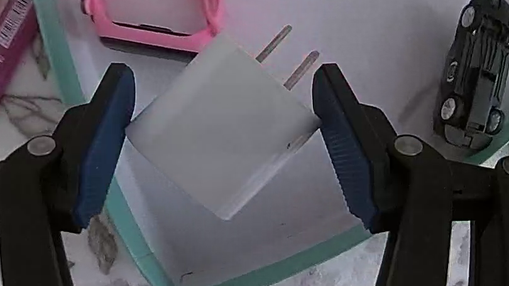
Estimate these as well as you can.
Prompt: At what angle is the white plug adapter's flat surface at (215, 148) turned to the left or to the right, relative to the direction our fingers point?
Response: 7 degrees left

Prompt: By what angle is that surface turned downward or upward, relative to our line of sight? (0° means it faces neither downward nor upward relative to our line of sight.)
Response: 23 degrees down

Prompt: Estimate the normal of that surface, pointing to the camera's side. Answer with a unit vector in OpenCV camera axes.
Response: x=-0.01, y=0.37, z=-0.93

